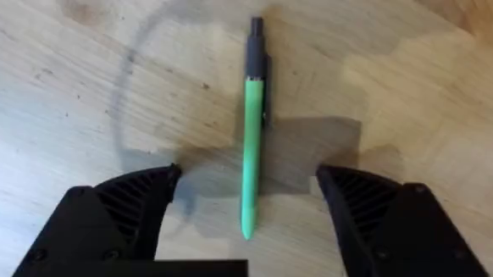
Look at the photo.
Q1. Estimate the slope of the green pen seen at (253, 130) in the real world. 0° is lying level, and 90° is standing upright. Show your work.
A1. Ends: lower (247, 239); upper (258, 17)
Axis, upper to lower (right, down, forward): x=-0.04, y=0.94, z=0.35
Up: x=0.02, y=0.36, z=-0.93
Result: 0°

